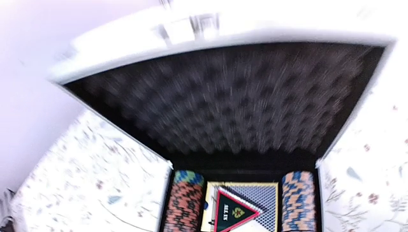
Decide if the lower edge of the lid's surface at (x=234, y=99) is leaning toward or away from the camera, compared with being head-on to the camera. Away
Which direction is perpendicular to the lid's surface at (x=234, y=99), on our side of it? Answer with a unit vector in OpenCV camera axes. x=-0.08, y=0.90, z=-0.44
